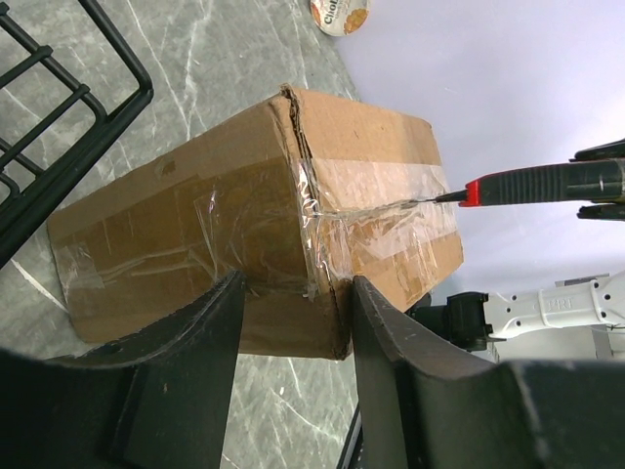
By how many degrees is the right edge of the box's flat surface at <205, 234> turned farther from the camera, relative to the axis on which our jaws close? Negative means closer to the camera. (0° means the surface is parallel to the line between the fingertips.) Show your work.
Normal (right, down, forward): x=-0.56, y=0.16, z=-0.81
Line between the fingertips: x=1.00, y=0.01, z=0.00
Result: -34
